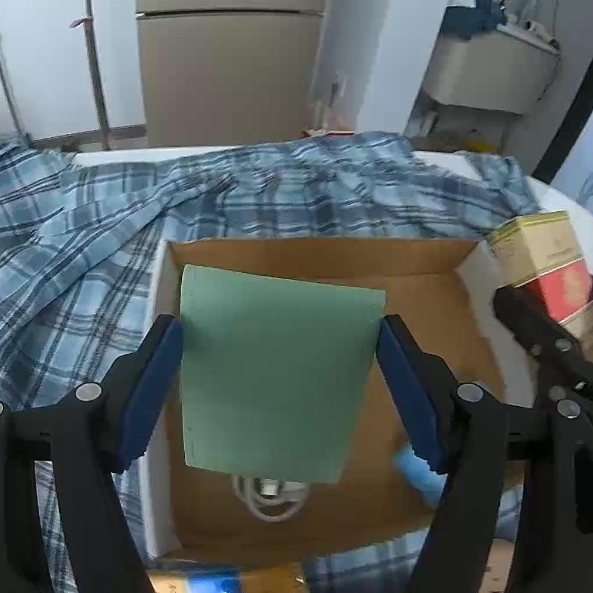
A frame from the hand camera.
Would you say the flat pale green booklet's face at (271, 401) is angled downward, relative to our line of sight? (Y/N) Y
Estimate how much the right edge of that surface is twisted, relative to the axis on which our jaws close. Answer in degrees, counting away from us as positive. -2
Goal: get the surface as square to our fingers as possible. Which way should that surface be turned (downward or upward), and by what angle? turn it down by 7°
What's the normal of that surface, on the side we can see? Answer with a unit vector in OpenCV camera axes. (0.01, 0.33, -0.94)
